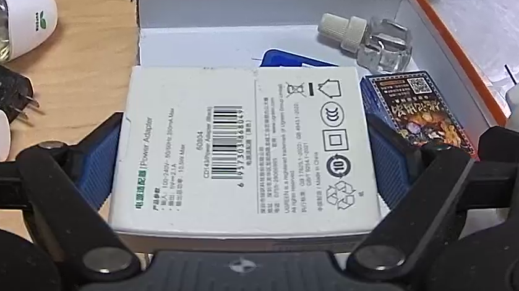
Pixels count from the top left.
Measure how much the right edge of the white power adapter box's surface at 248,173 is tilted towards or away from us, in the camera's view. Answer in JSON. {"direction": "away", "degrees": 1}
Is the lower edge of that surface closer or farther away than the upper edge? Closer.
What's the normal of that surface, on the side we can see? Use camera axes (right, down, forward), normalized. x=0.04, y=-0.47, z=-0.88
